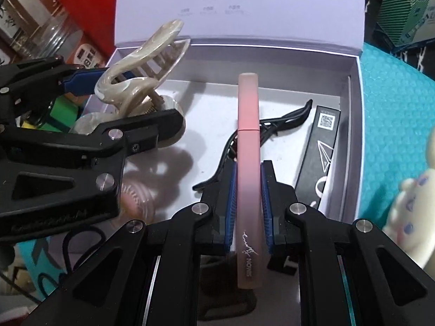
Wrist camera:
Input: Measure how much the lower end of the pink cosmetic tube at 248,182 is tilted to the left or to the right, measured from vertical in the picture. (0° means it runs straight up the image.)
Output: 0°
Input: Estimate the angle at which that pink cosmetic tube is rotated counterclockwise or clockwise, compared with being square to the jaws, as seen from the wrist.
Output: 1° counterclockwise
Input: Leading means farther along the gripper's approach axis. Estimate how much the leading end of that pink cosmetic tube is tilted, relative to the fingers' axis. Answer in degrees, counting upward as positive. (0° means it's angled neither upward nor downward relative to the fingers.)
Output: 51
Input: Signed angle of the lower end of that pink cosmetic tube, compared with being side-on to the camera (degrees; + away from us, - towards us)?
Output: -6
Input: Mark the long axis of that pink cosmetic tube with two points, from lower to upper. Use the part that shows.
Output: 249,288 and 248,73
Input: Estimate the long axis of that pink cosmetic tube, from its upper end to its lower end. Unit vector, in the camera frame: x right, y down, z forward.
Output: [-0.03, 0.98, -0.17]
